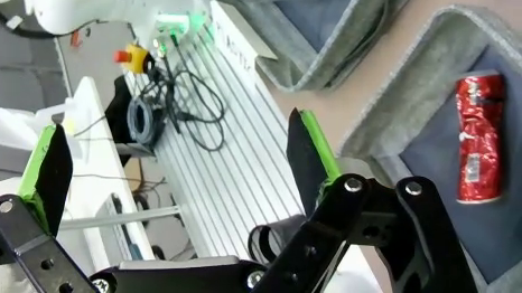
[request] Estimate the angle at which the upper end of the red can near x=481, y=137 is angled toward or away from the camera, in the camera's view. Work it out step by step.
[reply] Ends: upper x=479, y=72; lower x=479, y=203
Axis, lower to upper (right, down, forward): (0.04, -1.00, 0.01)
Result: 1° away from the camera
